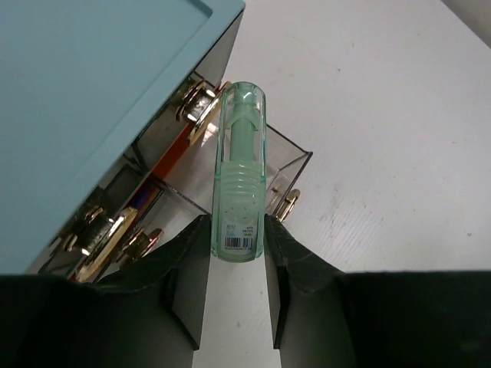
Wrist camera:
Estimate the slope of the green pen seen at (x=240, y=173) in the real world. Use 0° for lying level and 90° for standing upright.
5 degrees
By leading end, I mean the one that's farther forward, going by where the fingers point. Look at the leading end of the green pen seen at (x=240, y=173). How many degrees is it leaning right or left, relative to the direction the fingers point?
right by 4 degrees
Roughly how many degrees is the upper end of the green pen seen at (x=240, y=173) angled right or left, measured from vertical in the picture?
right by 3 degrees
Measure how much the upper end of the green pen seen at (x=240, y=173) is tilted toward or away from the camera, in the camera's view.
away from the camera by 7 degrees
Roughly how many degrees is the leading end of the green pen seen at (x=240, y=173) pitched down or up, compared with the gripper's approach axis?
up by 36 degrees
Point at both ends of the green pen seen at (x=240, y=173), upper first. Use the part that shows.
(x=245, y=82) and (x=235, y=261)
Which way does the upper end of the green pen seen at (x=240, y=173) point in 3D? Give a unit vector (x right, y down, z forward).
x=0.05, y=-1.00, z=0.07
